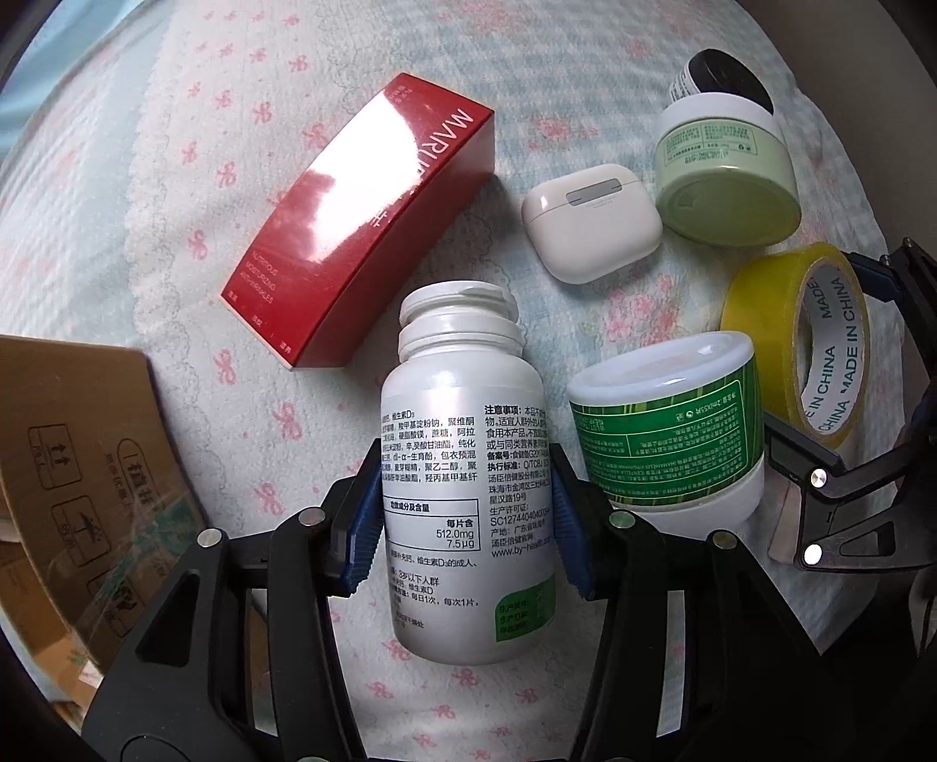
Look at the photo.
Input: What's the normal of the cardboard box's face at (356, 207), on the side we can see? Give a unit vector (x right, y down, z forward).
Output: x=0.07, y=0.06, z=-1.00
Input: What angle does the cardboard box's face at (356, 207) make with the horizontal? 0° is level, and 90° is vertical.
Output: 4°
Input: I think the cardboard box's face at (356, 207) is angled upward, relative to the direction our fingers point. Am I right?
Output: yep
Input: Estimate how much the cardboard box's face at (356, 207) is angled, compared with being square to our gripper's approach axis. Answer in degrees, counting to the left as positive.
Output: -3
